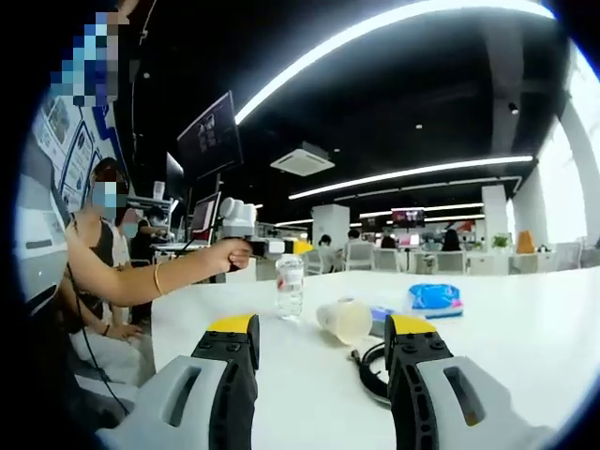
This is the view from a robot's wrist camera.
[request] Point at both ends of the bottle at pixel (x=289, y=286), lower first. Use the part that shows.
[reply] (x=289, y=318) and (x=291, y=254)
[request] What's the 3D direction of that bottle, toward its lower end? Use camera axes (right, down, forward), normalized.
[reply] (-0.06, 1.00, -0.02)
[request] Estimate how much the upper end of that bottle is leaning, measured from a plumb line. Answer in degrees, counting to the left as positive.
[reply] -2
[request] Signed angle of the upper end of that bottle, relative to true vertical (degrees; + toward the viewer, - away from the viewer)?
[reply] 5
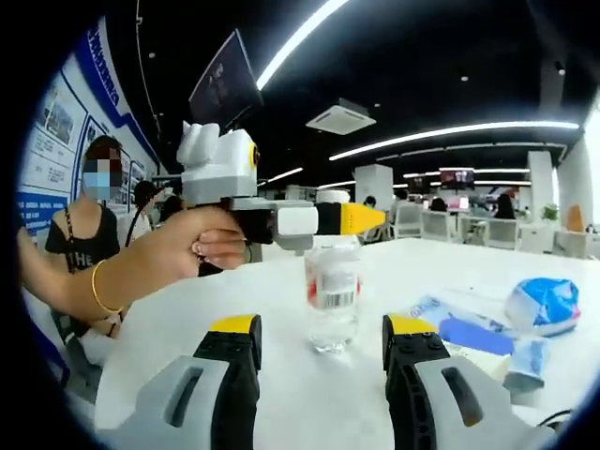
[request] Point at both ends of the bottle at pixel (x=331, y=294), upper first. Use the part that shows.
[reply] (x=333, y=234) and (x=328, y=352)
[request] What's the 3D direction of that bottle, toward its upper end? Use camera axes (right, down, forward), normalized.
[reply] (-0.01, -0.99, -0.15)
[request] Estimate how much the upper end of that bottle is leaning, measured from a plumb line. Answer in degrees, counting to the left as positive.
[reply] -2
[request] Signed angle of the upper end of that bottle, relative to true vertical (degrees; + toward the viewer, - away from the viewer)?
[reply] 5
